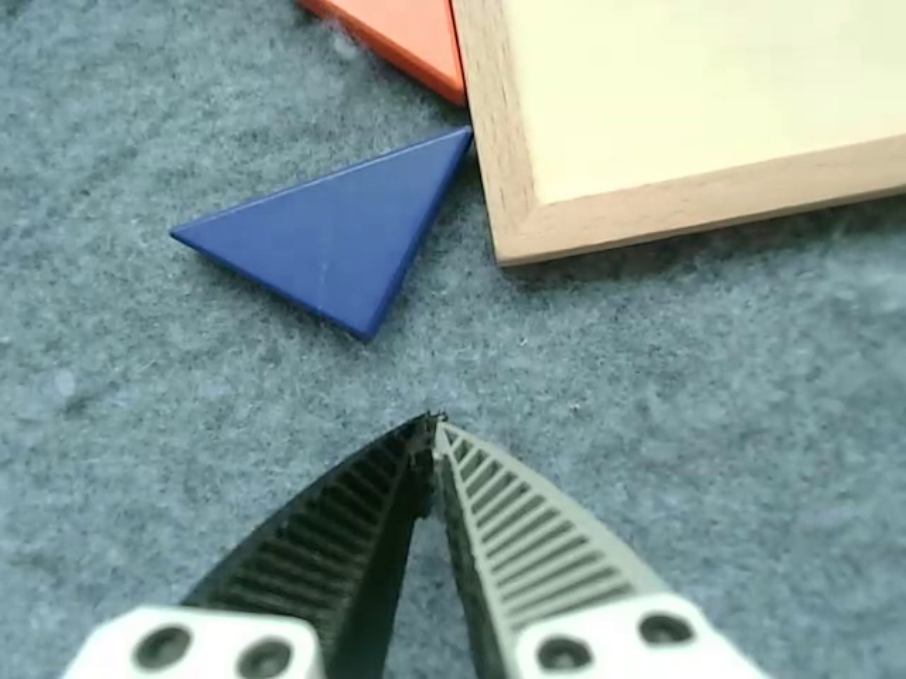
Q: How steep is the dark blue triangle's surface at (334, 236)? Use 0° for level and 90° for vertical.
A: 2°
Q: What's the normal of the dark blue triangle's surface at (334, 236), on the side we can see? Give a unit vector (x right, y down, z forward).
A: (-0.06, -0.05, -1.00)
